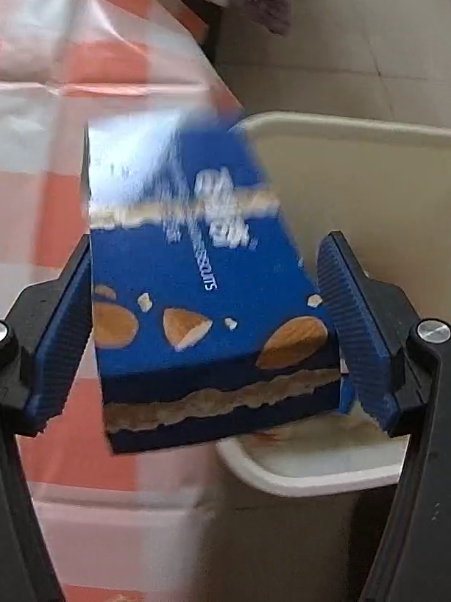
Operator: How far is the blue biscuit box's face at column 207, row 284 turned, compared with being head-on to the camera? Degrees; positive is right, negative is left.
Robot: 1
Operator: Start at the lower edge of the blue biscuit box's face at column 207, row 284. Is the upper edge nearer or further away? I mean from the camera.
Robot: further away
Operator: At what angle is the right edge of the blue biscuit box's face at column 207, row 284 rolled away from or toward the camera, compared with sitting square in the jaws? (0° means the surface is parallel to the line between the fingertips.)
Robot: away by 1 degree
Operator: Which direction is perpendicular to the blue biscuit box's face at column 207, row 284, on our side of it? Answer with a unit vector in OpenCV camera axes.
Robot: x=0.05, y=-0.43, z=-0.90
